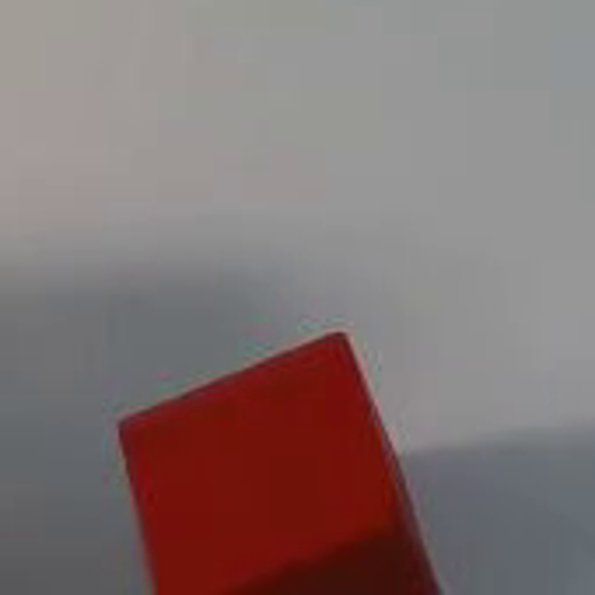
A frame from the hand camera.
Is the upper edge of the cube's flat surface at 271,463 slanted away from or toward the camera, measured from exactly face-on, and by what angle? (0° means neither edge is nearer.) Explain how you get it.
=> Normal (right, down, forward): [-0.23, -0.62, -0.74]
Result: 36° away
